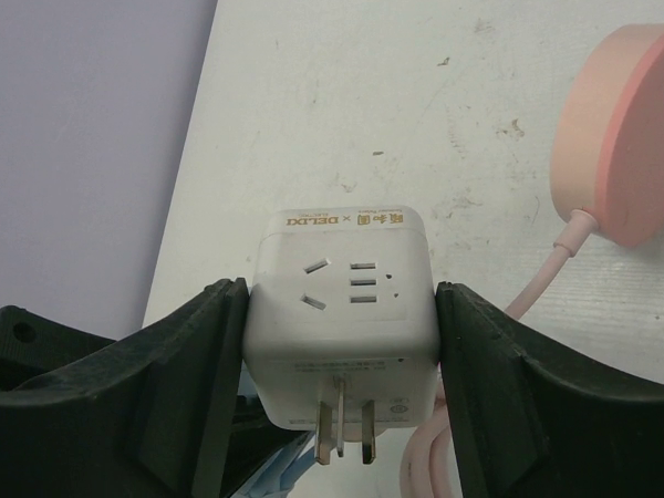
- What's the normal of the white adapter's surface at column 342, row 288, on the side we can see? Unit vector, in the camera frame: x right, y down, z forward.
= x=-0.13, y=-0.61, z=-0.78
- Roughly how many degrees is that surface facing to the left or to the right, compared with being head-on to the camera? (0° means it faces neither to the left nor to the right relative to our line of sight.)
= left by 8°
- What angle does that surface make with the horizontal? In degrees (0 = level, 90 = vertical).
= 42°
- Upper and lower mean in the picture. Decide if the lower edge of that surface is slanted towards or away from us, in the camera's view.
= towards
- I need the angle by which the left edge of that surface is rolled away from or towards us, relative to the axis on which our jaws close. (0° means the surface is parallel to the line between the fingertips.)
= away by 6°
